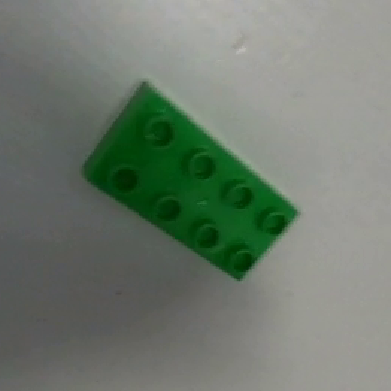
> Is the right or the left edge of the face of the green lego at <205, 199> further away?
Right
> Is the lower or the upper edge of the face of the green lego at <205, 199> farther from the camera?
Lower
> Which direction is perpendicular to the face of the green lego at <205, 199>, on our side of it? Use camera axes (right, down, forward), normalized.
x=0.25, y=0.40, z=-0.88
